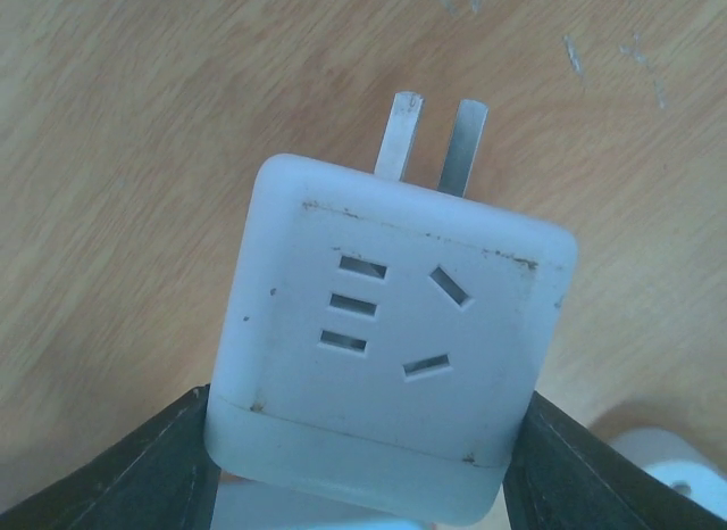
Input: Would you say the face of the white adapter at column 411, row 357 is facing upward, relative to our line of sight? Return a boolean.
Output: false
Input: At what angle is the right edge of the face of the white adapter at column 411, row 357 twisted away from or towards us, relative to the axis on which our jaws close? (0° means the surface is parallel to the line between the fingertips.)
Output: 1° towards
